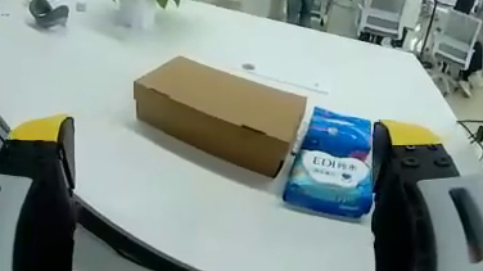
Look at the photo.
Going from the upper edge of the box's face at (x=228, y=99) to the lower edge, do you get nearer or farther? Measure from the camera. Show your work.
Normal (right, down, forward): [0.17, -0.75, -0.64]
Result: nearer
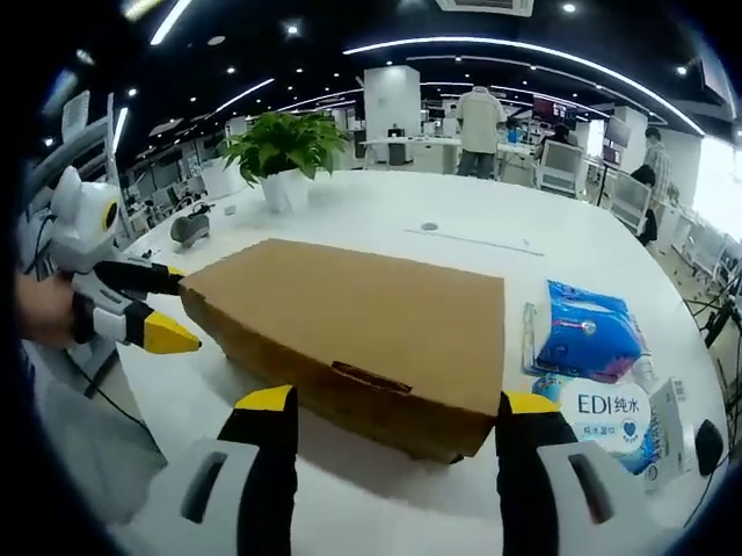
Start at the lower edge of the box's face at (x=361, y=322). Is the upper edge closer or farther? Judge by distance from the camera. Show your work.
Normal (right, down, forward): [-0.03, -0.89, -0.45]
Result: farther
